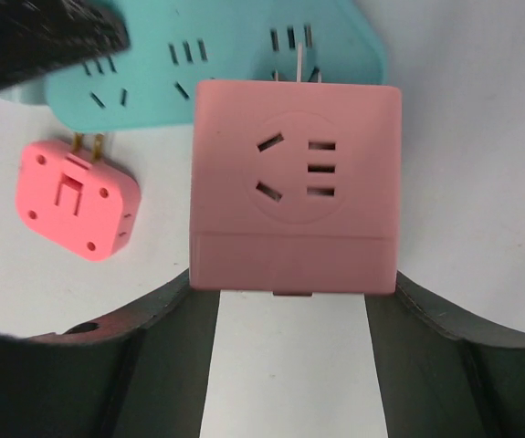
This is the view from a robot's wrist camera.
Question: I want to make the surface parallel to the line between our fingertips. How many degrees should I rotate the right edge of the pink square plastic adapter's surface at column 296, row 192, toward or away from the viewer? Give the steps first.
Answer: Normal (right, down, forward): [-0.09, 0.03, -1.00]
Line between the fingertips: [0.99, -0.01, -0.10]
Result: Turn it toward the viewer by 1°

